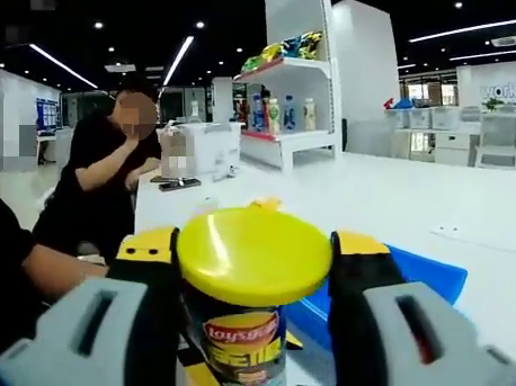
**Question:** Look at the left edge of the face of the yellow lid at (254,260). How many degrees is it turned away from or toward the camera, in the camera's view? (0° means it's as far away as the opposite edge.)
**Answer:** 6° toward the camera

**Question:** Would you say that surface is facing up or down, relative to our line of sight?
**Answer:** up

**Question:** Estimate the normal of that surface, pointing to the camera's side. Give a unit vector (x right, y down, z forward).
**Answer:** (0.08, -0.88, -0.48)

